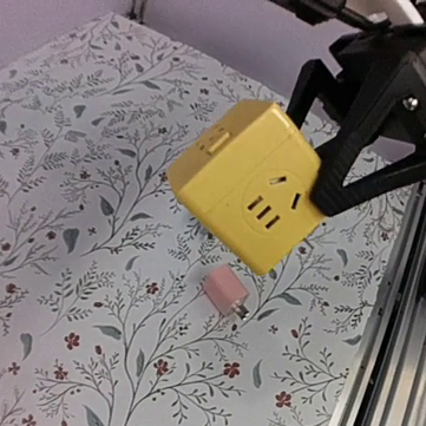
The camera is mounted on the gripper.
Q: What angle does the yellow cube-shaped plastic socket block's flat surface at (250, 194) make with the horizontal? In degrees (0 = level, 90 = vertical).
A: 54 degrees.
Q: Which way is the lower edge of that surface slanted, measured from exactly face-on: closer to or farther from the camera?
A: Farther.
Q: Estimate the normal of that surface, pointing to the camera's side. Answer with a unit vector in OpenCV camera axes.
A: (0.17, 0.29, -0.94)
